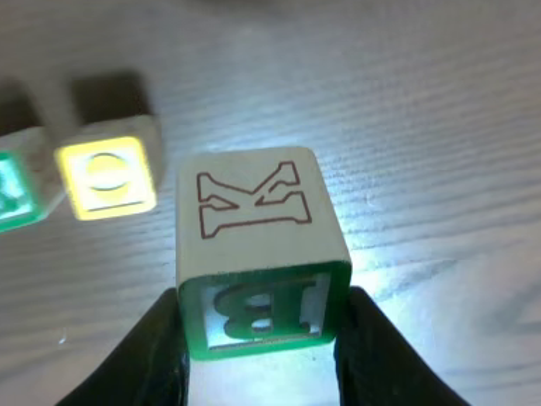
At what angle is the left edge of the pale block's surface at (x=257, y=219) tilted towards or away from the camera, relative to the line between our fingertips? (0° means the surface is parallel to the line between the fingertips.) 2° away
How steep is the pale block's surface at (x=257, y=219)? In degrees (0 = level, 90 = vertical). 67°
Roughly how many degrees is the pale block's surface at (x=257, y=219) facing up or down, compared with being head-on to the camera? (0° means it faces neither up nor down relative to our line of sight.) 39° up
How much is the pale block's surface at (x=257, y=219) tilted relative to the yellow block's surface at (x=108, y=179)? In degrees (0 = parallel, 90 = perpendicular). 66°
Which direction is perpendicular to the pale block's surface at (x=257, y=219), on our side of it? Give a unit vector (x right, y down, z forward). [-0.01, -0.66, -0.75]
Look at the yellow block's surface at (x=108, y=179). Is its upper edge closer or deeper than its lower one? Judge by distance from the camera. closer
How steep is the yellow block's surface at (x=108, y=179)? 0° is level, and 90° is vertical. 1°
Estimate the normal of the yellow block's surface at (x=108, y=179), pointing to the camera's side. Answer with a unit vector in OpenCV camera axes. [0.07, 0.41, -0.91]
